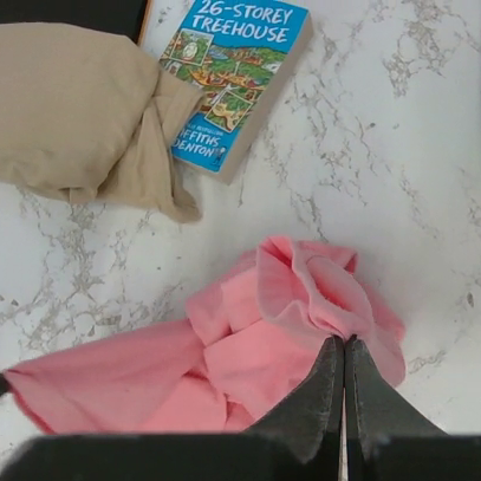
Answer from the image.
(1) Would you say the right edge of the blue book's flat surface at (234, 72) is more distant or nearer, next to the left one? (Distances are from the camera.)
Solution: Nearer
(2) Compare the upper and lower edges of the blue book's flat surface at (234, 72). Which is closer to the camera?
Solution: The lower edge
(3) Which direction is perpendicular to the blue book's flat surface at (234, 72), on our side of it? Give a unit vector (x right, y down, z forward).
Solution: x=-0.34, y=-0.30, z=-0.89
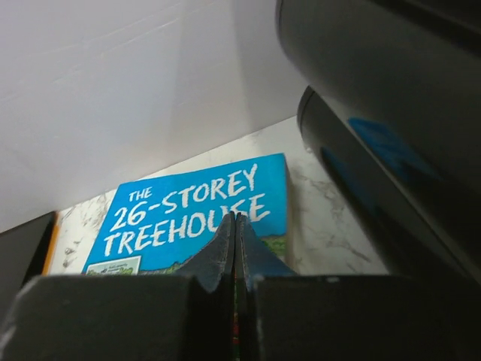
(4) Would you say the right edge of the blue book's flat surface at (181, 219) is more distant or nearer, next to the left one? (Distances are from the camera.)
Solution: Nearer
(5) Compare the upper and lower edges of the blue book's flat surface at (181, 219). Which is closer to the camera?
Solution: The lower edge
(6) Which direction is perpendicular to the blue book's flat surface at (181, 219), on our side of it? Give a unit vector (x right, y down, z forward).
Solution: x=-0.35, y=-0.58, z=-0.73
